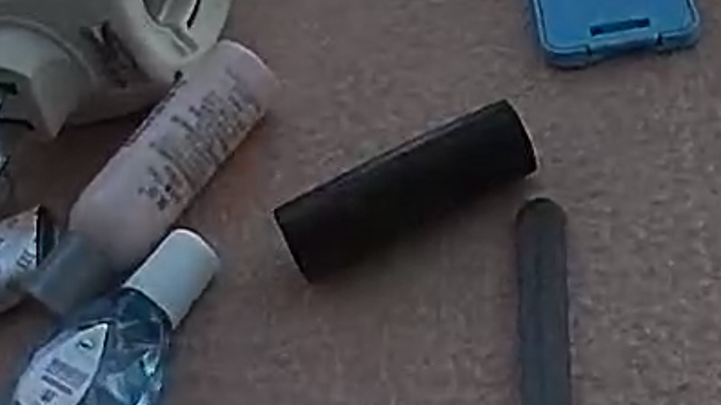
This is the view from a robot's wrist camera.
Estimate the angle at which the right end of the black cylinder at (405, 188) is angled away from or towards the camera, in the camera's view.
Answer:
Away from the camera by 5 deg
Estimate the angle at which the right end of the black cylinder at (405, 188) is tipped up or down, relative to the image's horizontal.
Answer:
Up by 27 deg
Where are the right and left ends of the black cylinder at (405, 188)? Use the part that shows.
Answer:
(525, 129) and (287, 251)
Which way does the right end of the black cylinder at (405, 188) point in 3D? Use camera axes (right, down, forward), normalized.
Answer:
[0.89, -0.46, 0.05]
